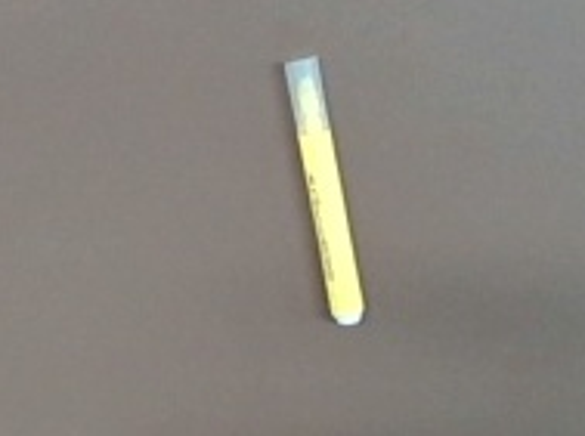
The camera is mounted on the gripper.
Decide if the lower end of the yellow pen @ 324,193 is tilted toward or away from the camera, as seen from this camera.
away from the camera
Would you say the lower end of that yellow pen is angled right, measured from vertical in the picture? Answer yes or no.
yes
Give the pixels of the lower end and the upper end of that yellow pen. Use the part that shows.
351,326 and 297,58
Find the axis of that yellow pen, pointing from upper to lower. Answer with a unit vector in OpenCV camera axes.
x=0.20, y=0.95, z=0.22
